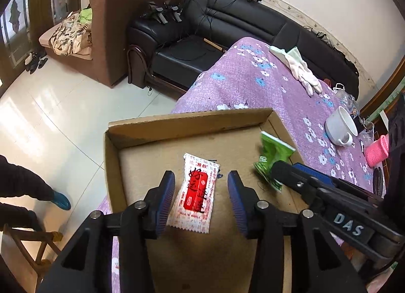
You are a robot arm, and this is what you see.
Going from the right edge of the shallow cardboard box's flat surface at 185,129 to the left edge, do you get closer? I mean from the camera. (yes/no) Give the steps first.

Normal (right, down, forward): x=0.35, y=0.83, z=-0.43
Result: Yes.

